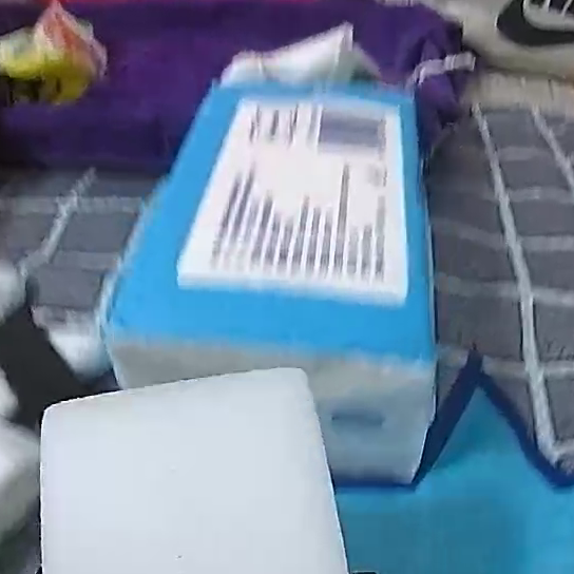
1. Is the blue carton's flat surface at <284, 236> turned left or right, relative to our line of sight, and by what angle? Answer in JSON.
{"direction": "left", "degrees": 2}
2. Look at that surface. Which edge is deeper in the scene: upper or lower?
the upper edge
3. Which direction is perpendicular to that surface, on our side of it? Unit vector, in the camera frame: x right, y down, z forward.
(-0.01, -0.73, -0.68)
